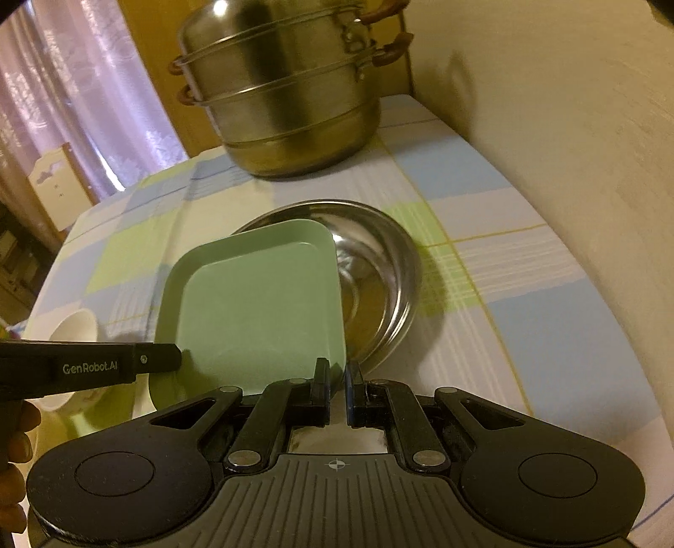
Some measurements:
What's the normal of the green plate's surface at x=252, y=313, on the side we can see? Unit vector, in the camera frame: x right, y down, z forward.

x=-0.25, y=-0.47, z=-0.85

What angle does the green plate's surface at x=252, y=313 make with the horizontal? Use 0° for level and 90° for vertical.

11 deg

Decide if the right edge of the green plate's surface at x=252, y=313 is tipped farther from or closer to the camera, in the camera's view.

closer to the camera

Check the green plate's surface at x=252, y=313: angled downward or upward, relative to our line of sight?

upward

